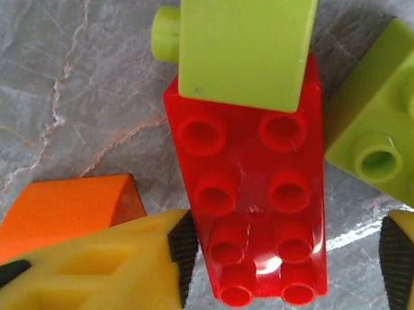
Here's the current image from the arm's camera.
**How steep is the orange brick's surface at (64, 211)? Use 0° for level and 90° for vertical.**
71°

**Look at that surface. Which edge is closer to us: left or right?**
Right

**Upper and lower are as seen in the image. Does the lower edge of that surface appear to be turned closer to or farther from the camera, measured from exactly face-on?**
Closer

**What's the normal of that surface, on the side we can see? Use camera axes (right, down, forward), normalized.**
[-0.27, -0.58, -0.77]

